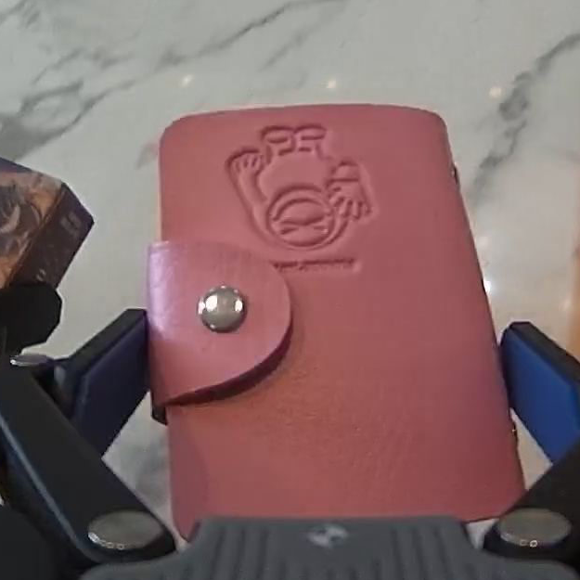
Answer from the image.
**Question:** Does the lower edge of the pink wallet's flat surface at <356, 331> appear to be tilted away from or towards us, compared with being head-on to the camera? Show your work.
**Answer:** Normal (right, down, forward): (-0.05, -0.45, -0.89)
Result: Towards

